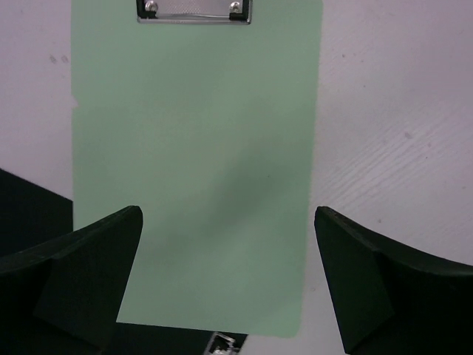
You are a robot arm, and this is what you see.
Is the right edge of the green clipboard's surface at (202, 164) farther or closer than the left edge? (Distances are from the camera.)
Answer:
Closer.
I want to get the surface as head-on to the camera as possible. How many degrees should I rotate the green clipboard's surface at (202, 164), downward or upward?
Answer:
Turn it 3° up.
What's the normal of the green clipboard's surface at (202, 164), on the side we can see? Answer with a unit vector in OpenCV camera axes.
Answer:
[-0.08, 0.09, -0.99]
